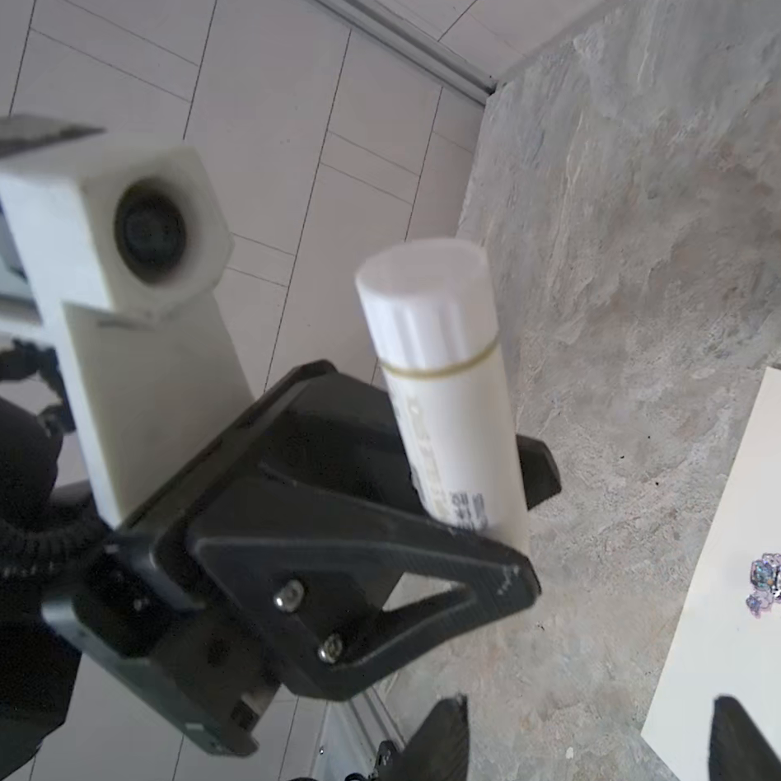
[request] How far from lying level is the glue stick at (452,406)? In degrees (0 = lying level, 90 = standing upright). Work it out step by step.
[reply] Ends: lower (493,565); upper (410,242)
Axis, upper to lower (right, down, forward): (0.27, 0.82, 0.51)
Up: (-0.92, -0.22, -0.32)
Result: 36°
